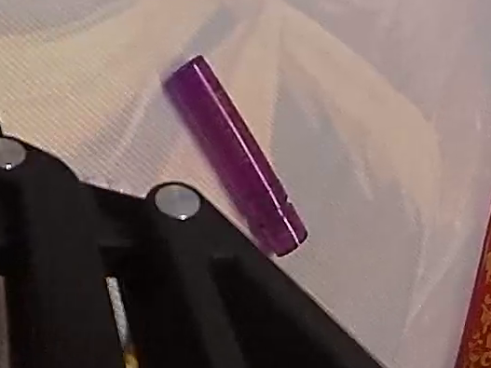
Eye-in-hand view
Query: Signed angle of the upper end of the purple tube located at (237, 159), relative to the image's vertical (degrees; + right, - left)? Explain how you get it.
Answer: Ends: upper (179, 67); lower (290, 251)
Result: -31
